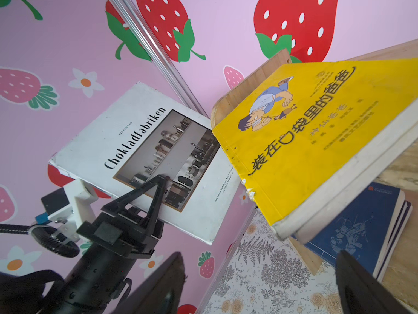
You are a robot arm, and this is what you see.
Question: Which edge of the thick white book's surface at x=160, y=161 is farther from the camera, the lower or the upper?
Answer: the upper edge

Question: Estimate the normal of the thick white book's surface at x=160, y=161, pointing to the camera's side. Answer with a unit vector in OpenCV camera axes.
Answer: (0.04, -0.43, -0.90)

